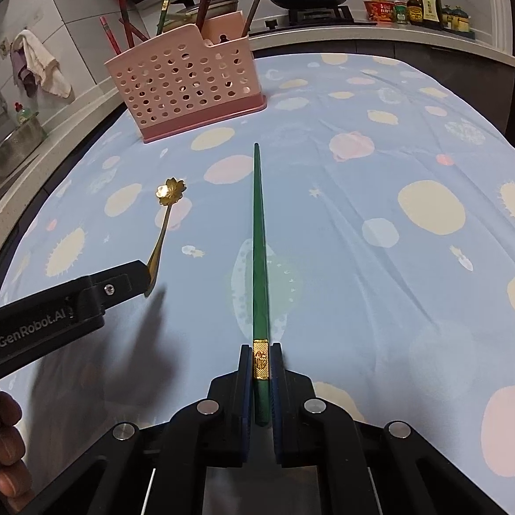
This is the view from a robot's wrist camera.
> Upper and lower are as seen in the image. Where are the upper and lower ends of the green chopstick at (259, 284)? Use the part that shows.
(256, 143) and (263, 426)
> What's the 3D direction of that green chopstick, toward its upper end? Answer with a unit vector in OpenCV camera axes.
(-0.01, -0.74, 0.67)
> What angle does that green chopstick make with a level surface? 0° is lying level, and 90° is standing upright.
4 degrees
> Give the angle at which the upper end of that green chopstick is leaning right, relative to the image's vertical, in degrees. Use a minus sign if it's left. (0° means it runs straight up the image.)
-1
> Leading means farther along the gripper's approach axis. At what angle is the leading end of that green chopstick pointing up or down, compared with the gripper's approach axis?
Up by 39 degrees
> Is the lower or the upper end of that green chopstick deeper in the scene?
The upper end
